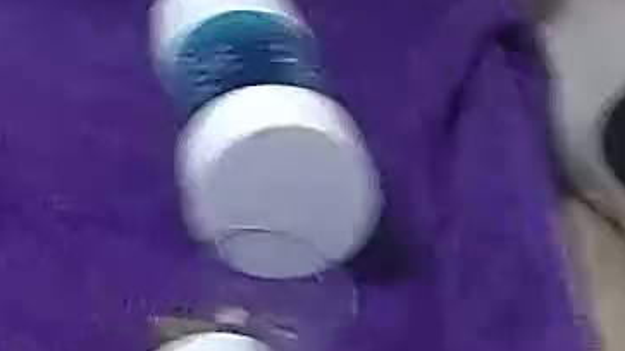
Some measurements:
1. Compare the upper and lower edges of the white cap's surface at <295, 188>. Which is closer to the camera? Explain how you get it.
Normal (right, down, forward): x=0.20, y=0.48, z=-0.86
Result: upper
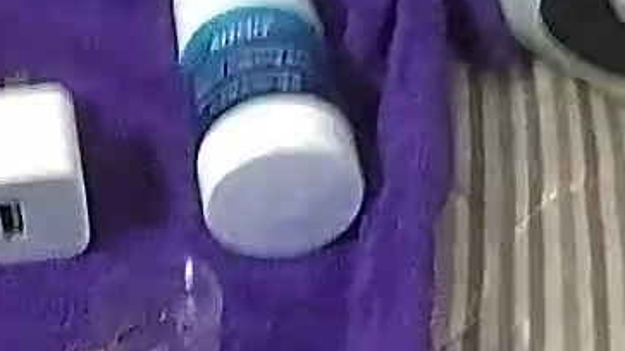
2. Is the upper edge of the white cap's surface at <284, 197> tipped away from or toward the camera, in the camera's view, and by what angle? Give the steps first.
Normal (right, down, forward): x=0.17, y=0.67, z=-0.72
Result: toward by 44 degrees
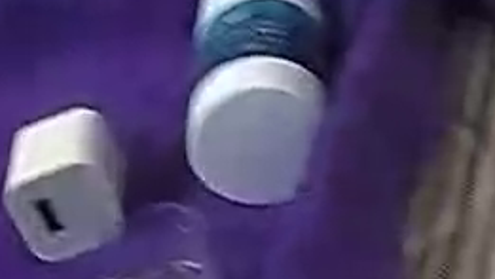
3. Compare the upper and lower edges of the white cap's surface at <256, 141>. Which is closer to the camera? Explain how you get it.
Normal (right, down, forward): x=-0.03, y=0.49, z=-0.87
Result: upper
